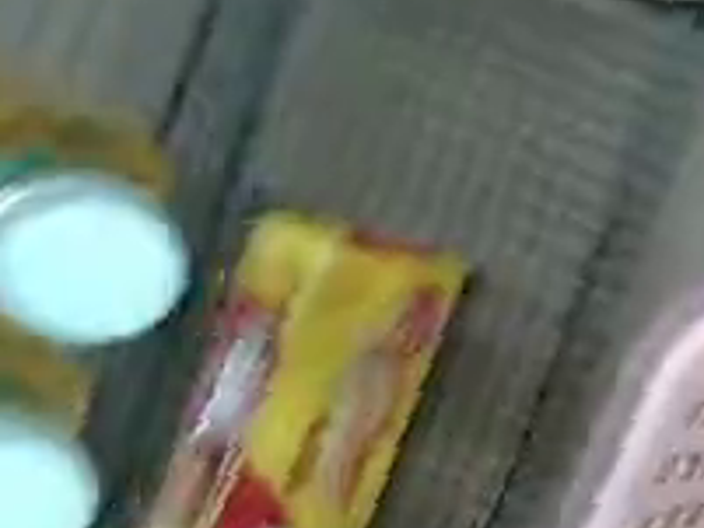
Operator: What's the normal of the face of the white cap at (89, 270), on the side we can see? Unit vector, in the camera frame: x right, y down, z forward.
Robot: [0.23, 0.23, -0.95]
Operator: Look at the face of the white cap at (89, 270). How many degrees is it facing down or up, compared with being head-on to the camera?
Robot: down by 14 deg
